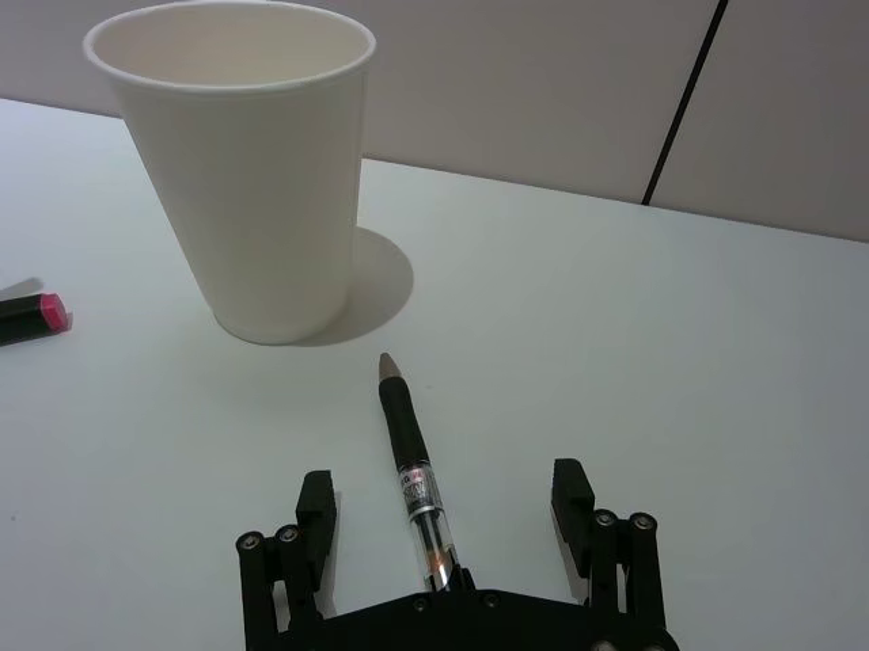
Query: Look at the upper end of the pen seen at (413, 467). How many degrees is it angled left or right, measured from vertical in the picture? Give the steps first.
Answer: Ends: upper (381, 354); lower (447, 591)
Result: 15 degrees left
